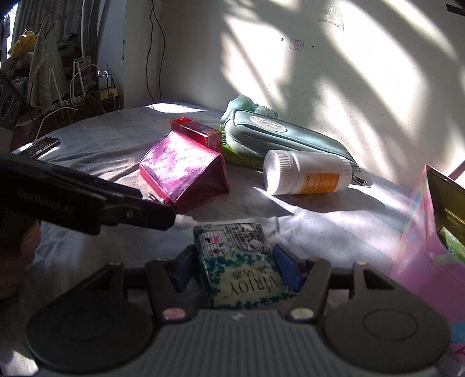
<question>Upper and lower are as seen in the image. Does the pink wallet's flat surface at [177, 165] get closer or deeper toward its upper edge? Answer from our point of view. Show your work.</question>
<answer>Normal (right, down, forward): [-0.35, -0.50, -0.79]
Result: Deeper</answer>
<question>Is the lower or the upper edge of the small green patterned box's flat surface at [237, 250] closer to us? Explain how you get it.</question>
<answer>Normal (right, down, forward): [0.14, -0.82, -0.56]
Result: The lower edge</answer>
